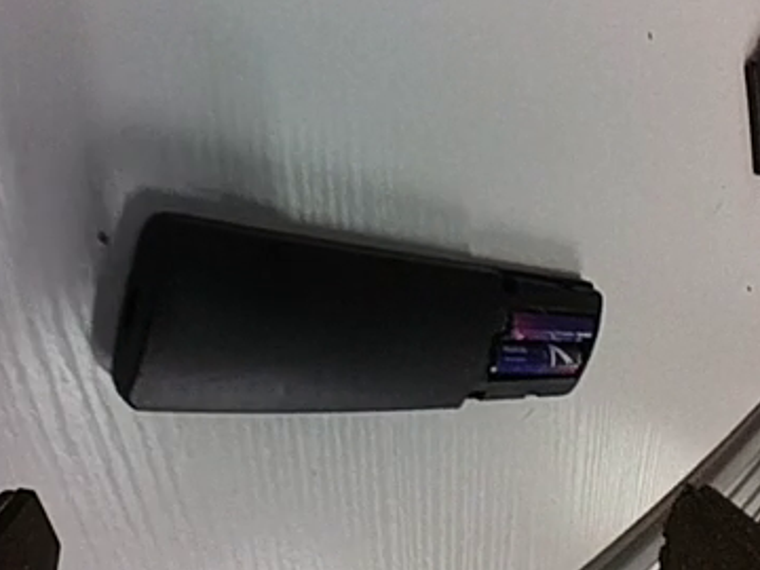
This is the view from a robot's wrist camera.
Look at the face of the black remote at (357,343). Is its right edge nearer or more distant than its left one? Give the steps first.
Normal (right, down, forward): (0.60, 0.24, -0.76)
Result: more distant
